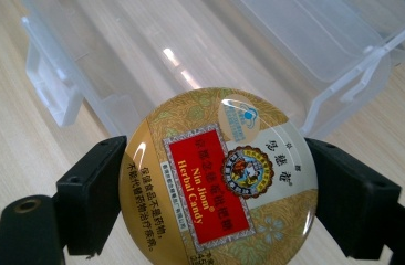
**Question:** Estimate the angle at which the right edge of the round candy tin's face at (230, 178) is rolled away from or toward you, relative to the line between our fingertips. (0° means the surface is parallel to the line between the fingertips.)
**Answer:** toward by 2°

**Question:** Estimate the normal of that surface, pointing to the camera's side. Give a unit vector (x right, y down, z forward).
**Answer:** (0.03, -0.16, -0.99)

